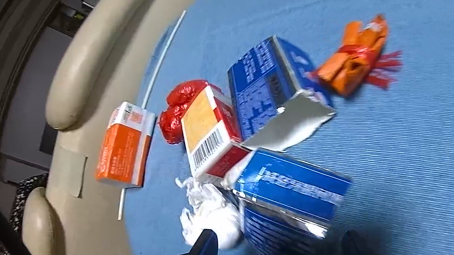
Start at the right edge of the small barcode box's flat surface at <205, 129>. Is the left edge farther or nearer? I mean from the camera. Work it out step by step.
Normal (right, down, forward): [-0.69, -0.38, -0.62]
Result: farther

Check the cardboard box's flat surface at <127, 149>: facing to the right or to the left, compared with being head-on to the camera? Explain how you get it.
Normal (right, down, forward): [0.67, -0.21, -0.71]
Result: right

